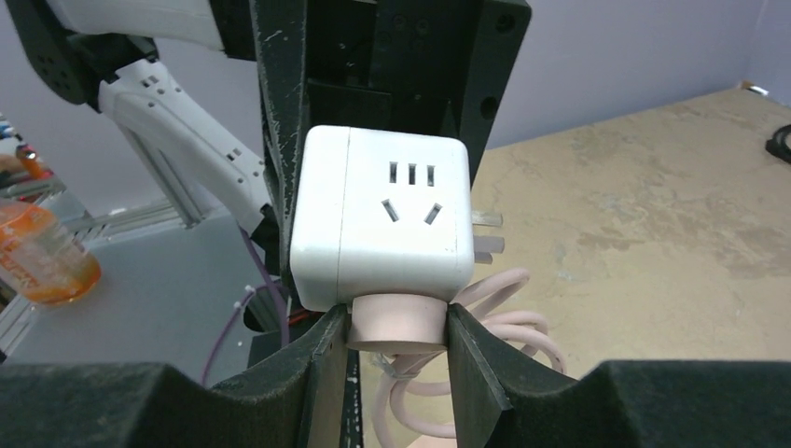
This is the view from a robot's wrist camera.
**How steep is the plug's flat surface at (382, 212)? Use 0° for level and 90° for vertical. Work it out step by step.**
Normal (right, down, forward): x=0.11, y=-0.41, z=-0.91
Up: x=-0.22, y=-0.77, z=-0.60
Result: 34 degrees

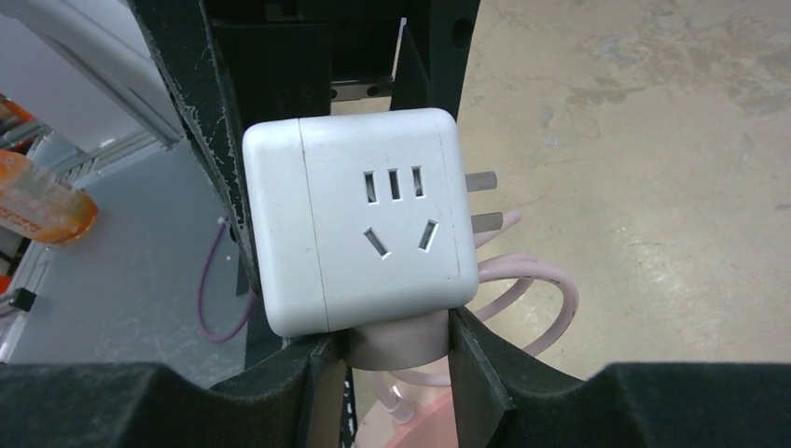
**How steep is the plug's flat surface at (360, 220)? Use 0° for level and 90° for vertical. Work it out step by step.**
Normal (right, down, forward): x=0.16, y=-0.04, z=-0.99
Up: x=-0.37, y=-0.54, z=-0.76
Result: 45 degrees

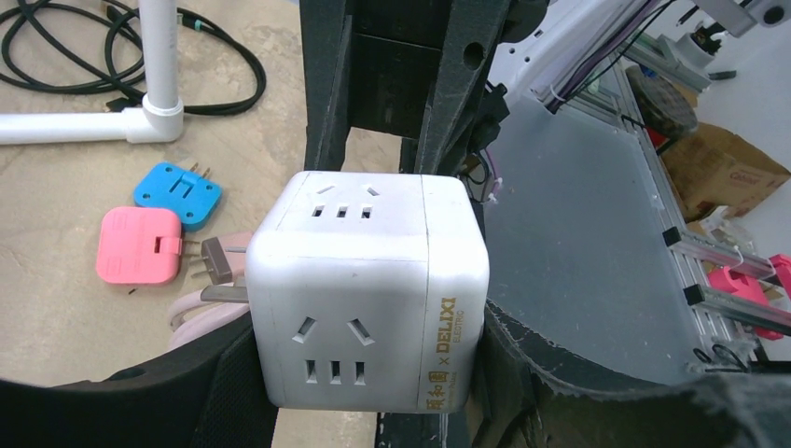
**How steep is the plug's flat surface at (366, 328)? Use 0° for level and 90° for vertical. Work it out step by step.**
Normal (right, down, forward): x=-0.03, y=0.40, z=-0.91
Up: x=0.39, y=-0.51, z=-0.77
Result: 61 degrees

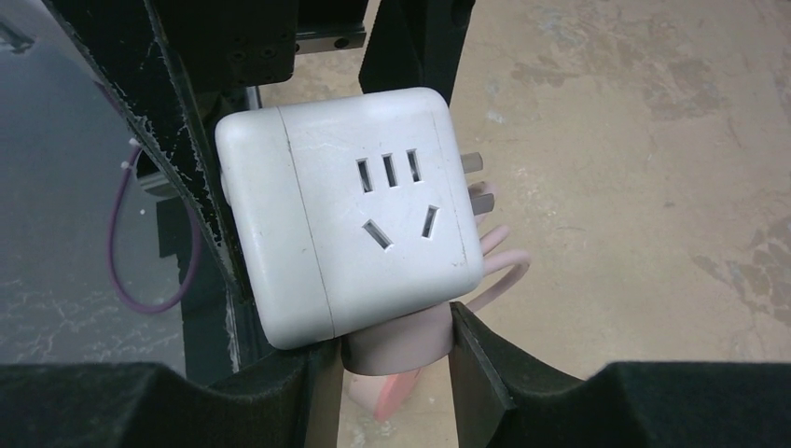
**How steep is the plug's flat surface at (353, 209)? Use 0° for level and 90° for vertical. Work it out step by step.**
Normal (right, down, forward): x=0.31, y=-0.06, z=-0.95
Up: x=-0.10, y=-0.37, z=-0.93
Result: 30 degrees

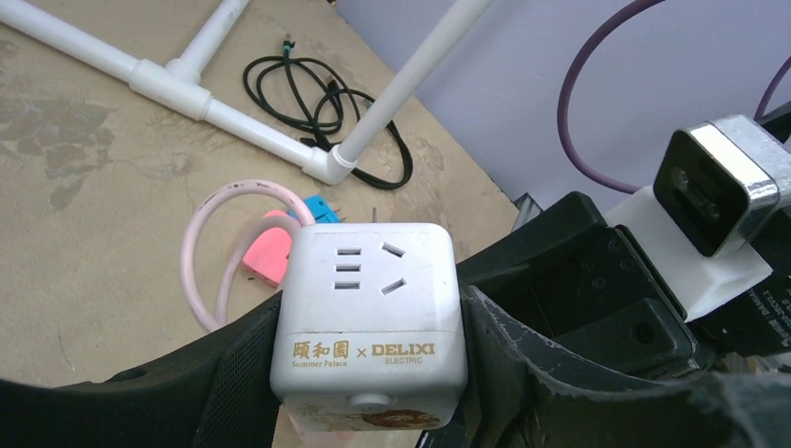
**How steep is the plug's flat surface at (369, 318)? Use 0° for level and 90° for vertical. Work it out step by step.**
Normal (right, down, forward): x=0.04, y=-0.54, z=-0.84
Up: x=0.58, y=-0.50, z=-0.65
Result: 33 degrees

